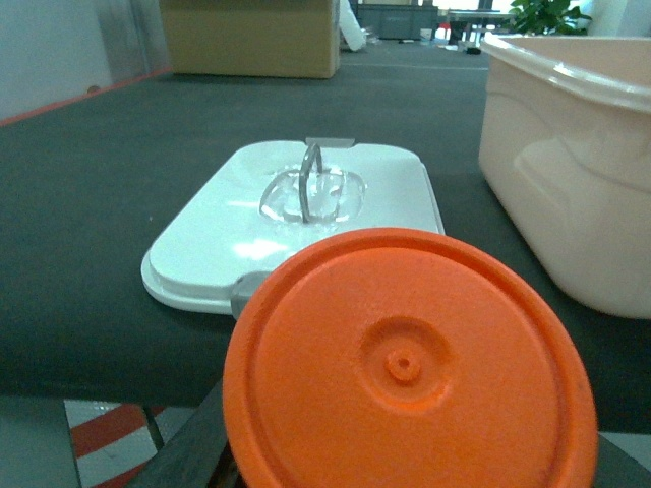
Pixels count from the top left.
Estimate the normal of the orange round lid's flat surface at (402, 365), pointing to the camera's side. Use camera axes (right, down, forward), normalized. [-0.02, -0.28, -0.96]
